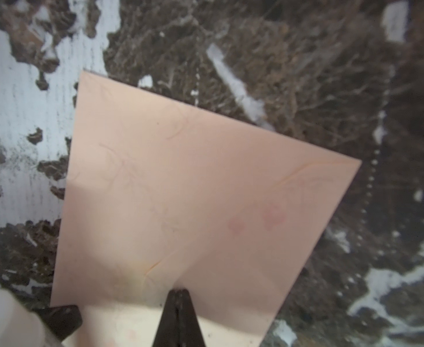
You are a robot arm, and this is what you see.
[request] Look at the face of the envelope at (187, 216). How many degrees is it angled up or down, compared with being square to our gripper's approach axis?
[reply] up by 13 degrees
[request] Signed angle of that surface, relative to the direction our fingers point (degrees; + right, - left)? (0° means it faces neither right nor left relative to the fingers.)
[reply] -11
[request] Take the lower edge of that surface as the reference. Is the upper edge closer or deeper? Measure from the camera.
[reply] closer
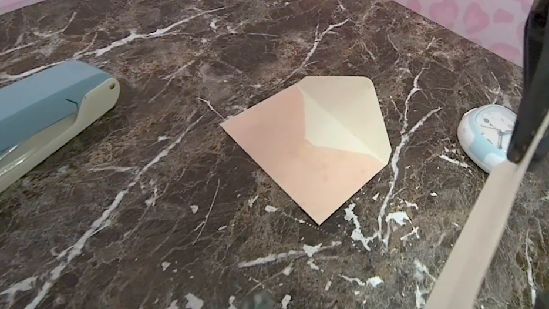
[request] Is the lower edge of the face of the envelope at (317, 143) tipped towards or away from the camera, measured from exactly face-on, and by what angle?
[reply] towards by 41 degrees
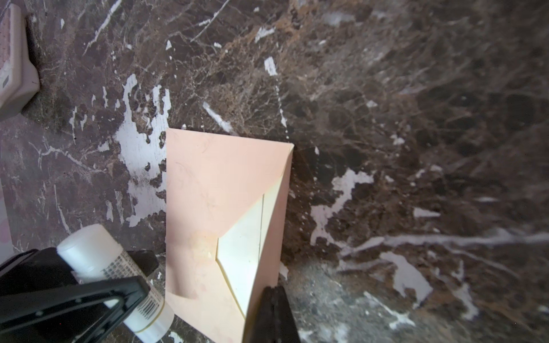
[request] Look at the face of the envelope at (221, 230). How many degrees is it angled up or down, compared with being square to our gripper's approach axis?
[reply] up by 21 degrees
